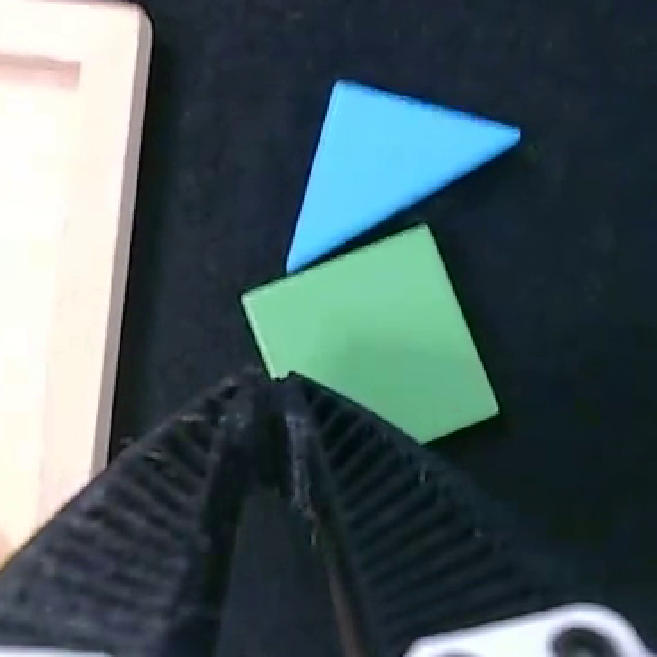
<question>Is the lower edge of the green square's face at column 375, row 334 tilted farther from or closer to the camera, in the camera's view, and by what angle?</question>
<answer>5° farther</answer>
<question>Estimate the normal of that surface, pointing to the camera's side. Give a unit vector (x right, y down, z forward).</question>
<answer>x=-0.02, y=0.08, z=-1.00</answer>
